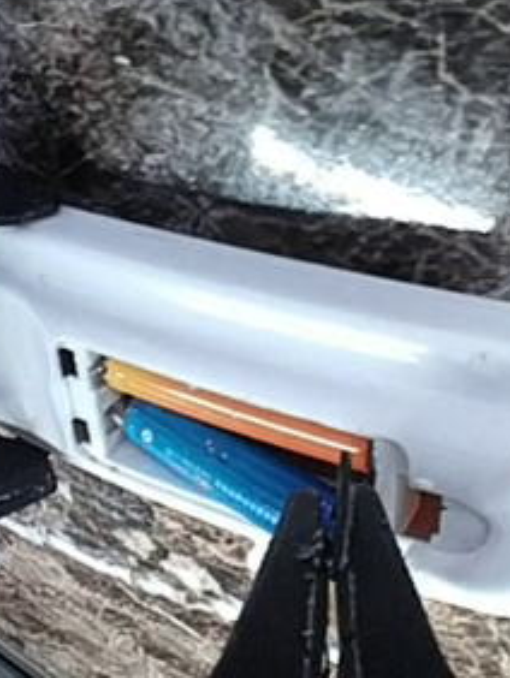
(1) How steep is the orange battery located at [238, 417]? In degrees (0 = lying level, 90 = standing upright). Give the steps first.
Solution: Ends: left [103, 370]; right [375, 459]
Axis, right to left (right, down, forward): [-0.86, -0.24, 0.44]
Up: [-0.48, 0.48, -0.73]
Result: 1 deg.
